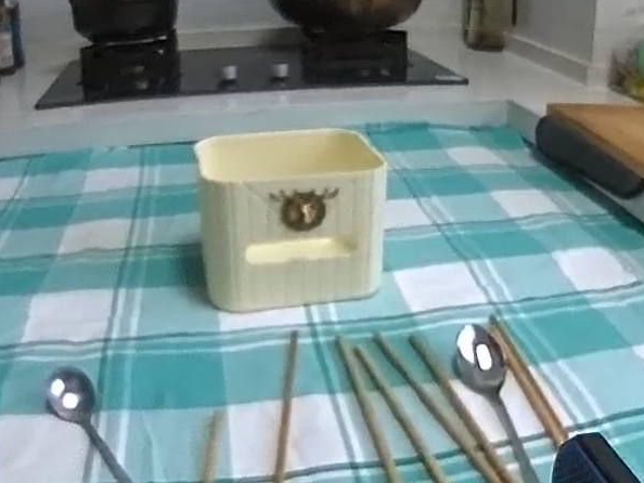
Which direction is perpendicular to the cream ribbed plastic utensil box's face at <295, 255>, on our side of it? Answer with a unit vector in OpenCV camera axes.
(0.23, 0.44, -0.87)

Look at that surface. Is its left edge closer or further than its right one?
Closer.

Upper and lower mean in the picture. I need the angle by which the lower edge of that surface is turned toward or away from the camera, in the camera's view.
28° away.

